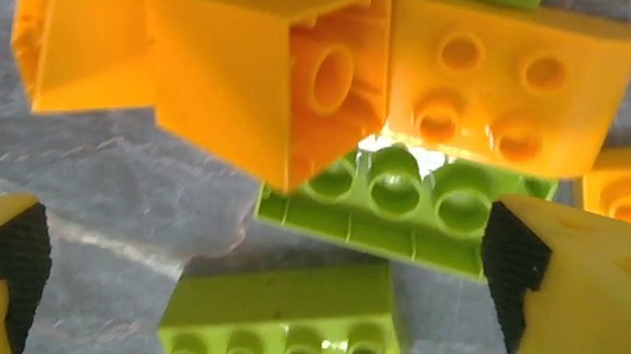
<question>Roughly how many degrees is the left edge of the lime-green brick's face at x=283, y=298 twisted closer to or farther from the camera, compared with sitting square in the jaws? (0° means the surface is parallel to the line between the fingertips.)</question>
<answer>16° farther from the camera</answer>
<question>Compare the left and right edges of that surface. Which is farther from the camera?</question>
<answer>The left edge</answer>
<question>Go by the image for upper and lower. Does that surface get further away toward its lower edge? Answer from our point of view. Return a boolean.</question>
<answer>False</answer>
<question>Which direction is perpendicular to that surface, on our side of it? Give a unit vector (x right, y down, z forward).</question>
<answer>(-0.23, -0.81, -0.54)</answer>
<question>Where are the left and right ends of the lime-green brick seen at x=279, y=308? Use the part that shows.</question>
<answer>x=159, y=314 and x=400, y=302</answer>
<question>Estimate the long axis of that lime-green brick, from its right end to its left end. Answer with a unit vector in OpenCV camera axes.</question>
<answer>(-0.97, 0.12, 0.22)</answer>
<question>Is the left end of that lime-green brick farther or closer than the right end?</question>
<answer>Farther</answer>
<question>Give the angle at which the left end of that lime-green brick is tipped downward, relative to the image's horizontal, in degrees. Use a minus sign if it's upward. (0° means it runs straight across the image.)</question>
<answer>3</answer>
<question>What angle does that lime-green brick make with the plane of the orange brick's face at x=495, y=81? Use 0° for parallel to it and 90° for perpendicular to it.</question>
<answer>5°</answer>
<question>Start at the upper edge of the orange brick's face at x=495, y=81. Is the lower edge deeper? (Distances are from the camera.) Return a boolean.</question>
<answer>True</answer>
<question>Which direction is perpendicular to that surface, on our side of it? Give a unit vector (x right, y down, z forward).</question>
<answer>(-0.04, 0.52, -0.85)</answer>
